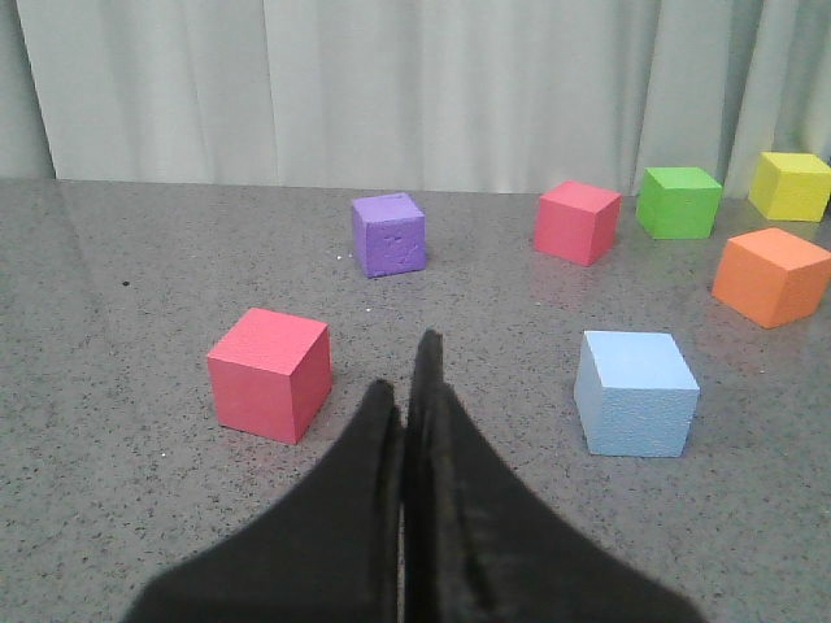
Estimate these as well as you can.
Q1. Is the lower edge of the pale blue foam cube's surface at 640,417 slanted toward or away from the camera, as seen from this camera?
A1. Away

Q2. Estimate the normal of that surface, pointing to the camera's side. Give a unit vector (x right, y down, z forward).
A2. x=-0.04, y=0.55, z=-0.83

